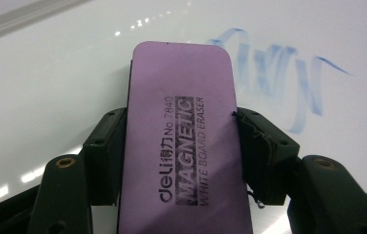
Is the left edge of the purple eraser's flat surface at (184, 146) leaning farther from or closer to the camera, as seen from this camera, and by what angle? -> 10 deg closer to the camera
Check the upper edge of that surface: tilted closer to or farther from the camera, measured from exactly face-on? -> farther from the camera
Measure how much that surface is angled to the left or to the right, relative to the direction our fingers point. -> 4 deg to the right
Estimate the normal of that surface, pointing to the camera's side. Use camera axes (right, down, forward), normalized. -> (0.16, -0.37, -0.92)
